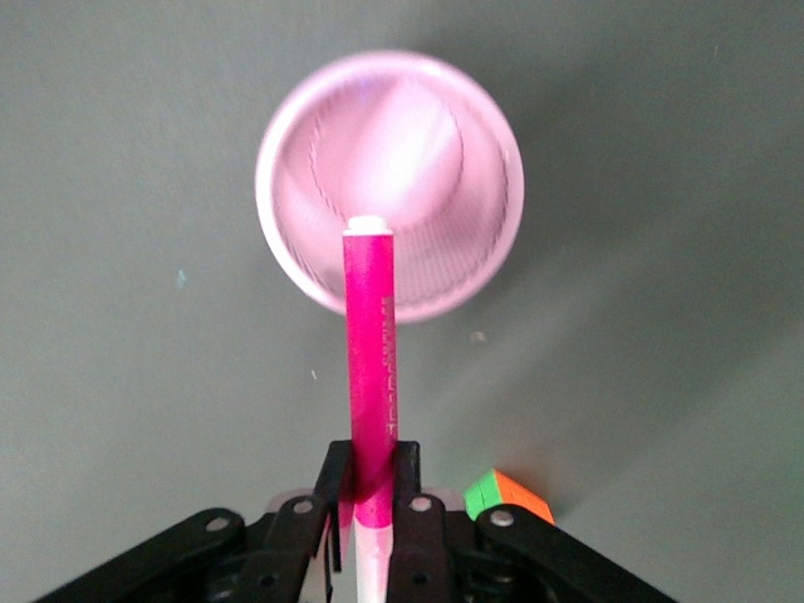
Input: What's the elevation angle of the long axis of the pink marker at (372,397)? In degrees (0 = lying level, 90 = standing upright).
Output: 15 deg.
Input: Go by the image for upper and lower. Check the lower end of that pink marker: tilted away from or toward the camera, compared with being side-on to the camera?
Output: Away.
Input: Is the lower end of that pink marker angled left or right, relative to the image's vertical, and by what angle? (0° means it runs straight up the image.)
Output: Right by 1 deg.
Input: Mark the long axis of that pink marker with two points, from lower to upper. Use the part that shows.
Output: (375,602) and (370,216)
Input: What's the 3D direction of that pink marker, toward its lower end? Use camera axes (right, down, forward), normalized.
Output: x=0.00, y=0.98, z=0.19
